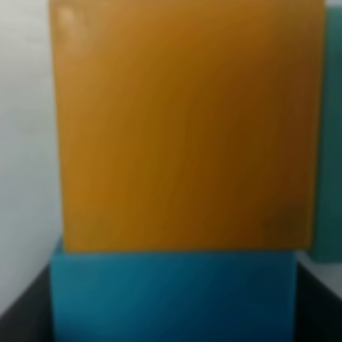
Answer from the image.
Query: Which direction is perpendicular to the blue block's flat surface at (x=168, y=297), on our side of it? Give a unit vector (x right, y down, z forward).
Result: x=0.05, y=0.23, z=-0.97
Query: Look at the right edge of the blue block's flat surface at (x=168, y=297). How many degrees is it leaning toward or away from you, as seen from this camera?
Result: away by 2°
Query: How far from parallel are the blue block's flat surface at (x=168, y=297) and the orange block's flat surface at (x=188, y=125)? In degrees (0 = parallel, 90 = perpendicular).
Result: 2°
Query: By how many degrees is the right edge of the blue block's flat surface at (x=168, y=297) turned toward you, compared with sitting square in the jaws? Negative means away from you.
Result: 2
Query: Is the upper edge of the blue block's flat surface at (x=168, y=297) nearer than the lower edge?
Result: yes
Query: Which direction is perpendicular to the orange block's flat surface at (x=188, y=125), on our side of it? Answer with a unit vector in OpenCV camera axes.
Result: x=0.06, y=0.26, z=-0.96
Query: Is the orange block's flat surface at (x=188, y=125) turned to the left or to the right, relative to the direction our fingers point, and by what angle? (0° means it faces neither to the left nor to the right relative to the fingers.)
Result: left by 1°
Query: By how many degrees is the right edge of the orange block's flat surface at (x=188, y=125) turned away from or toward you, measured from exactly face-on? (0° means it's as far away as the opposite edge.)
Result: away by 6°
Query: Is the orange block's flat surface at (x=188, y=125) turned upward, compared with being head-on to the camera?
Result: no
